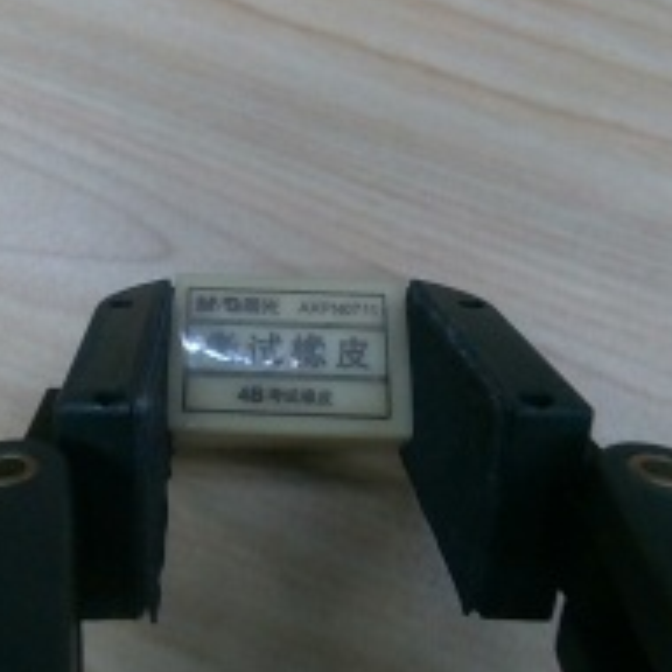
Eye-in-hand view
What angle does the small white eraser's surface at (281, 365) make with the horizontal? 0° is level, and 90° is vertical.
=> 1°
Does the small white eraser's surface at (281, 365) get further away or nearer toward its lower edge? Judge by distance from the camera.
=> nearer
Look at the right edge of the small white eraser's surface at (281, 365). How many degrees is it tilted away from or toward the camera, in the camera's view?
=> 5° away from the camera
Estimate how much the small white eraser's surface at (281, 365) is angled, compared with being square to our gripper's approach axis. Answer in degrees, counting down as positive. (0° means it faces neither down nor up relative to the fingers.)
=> -38
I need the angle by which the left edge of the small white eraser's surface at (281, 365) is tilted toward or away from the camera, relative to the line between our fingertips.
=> 0°
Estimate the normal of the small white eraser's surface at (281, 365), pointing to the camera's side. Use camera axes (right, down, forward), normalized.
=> x=0.15, y=-0.32, z=-0.93
